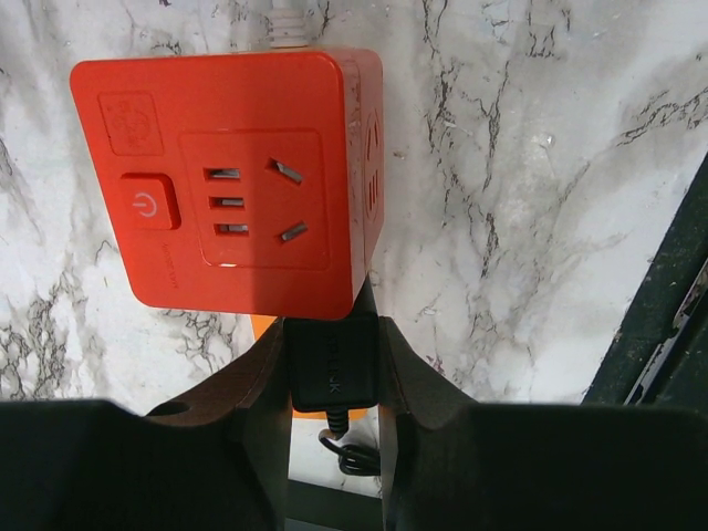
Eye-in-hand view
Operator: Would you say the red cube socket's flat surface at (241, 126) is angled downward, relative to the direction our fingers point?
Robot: No
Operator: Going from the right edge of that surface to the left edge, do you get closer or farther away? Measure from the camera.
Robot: Farther away
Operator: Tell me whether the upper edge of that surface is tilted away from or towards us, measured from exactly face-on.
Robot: Towards
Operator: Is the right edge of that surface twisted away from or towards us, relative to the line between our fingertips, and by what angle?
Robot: 10° towards
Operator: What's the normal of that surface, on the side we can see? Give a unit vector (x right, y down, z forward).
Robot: (-0.17, 0.46, -0.87)
